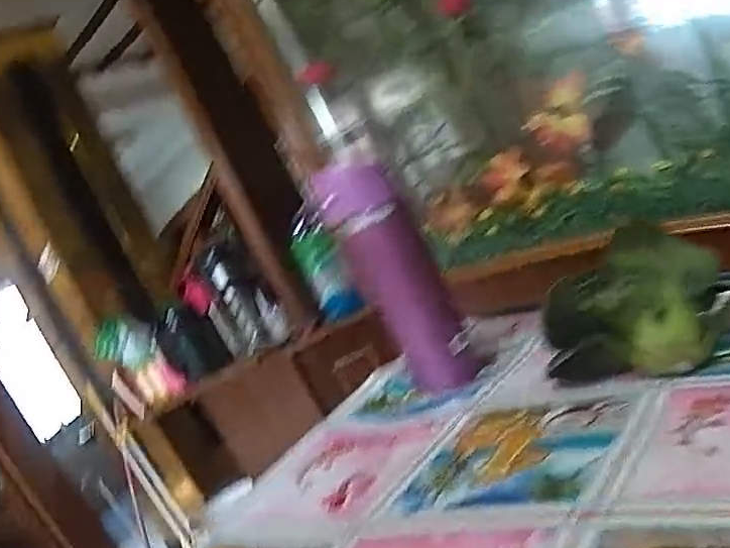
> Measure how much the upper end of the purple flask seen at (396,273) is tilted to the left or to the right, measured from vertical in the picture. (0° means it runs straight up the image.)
left by 28 deg
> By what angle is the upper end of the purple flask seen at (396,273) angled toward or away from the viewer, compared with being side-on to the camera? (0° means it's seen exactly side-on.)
toward by 4 deg
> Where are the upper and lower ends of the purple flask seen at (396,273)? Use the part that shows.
(335,161) and (456,389)
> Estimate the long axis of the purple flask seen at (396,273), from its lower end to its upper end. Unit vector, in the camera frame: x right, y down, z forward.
(-0.47, -0.88, -0.05)
